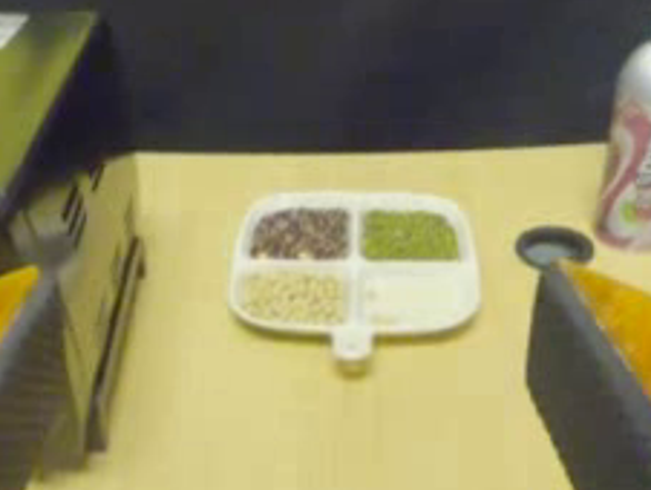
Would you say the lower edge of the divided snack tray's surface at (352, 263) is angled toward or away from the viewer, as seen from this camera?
toward

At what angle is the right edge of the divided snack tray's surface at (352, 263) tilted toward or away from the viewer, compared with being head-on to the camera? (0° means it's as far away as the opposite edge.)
0 deg

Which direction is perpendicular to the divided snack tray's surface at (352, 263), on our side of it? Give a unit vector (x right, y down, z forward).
(-0.01, -0.78, -0.62)

